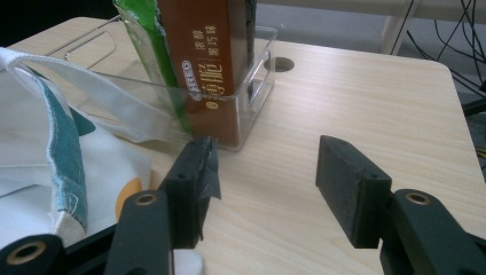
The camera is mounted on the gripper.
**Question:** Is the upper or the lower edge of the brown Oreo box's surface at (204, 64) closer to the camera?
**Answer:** upper

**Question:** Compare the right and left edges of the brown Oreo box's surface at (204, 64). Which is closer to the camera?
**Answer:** right

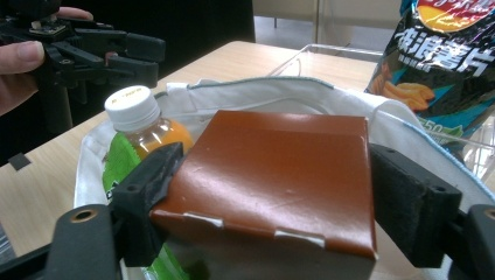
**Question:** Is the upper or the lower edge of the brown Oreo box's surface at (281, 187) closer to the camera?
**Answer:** lower

